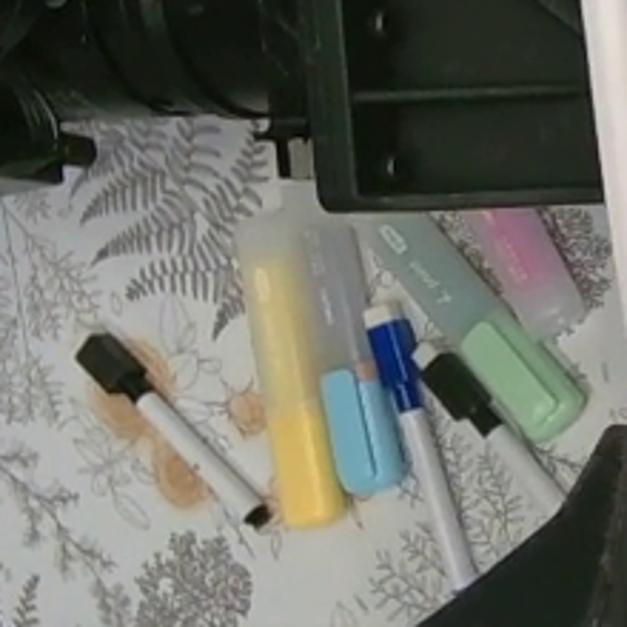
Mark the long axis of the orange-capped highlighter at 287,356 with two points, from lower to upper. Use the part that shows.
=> 309,527 and 266,185
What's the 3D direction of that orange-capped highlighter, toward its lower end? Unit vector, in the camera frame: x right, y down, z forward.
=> [0.12, 0.98, -0.18]
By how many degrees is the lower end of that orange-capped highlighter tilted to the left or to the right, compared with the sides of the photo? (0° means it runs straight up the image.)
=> 7° to the right
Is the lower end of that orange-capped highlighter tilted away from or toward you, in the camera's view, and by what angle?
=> 8° toward me
